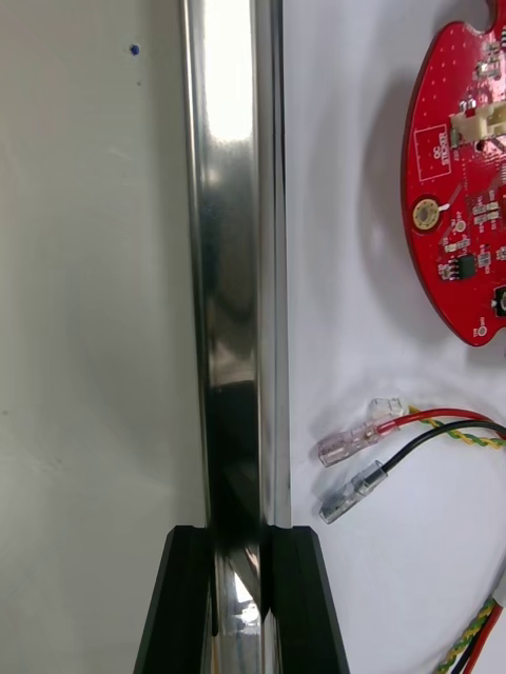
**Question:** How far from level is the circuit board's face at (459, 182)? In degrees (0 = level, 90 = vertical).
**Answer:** 7 degrees

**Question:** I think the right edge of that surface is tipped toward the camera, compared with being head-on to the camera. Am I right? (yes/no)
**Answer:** No

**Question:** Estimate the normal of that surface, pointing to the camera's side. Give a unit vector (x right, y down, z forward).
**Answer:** x=0.20, y=0.24, z=-0.95

